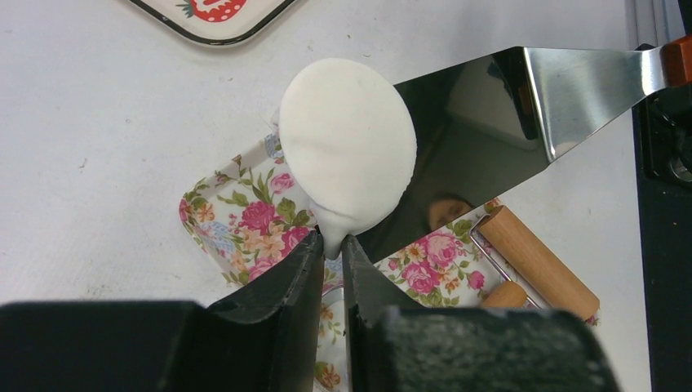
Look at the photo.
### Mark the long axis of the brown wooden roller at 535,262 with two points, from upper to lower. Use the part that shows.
489,215 and 589,317

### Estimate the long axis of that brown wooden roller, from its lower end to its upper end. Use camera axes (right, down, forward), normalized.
x=-0.67, y=-0.72, z=0.16

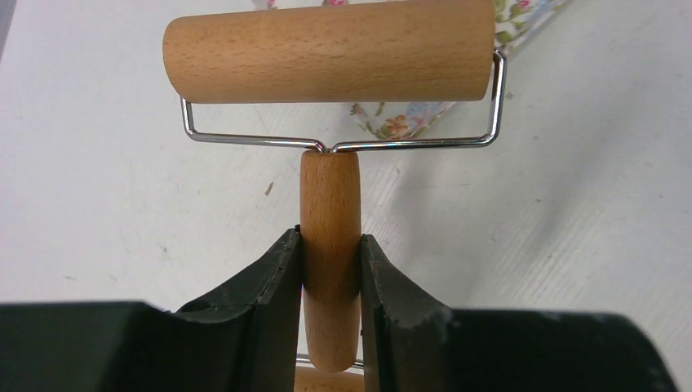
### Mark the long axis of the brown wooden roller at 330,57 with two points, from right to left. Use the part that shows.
492,55 and 163,60

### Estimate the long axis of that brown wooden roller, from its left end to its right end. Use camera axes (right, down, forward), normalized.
x=0.98, y=0.07, z=-0.20

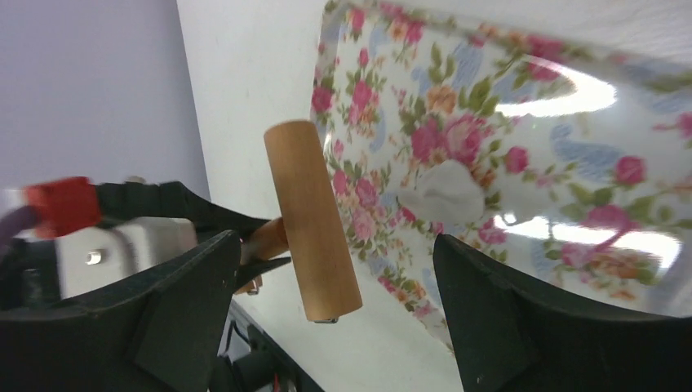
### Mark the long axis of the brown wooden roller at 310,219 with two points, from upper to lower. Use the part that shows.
287,122 and 335,318

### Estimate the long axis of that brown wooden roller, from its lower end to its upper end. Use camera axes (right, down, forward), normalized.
x=-0.25, y=-0.95, z=0.18

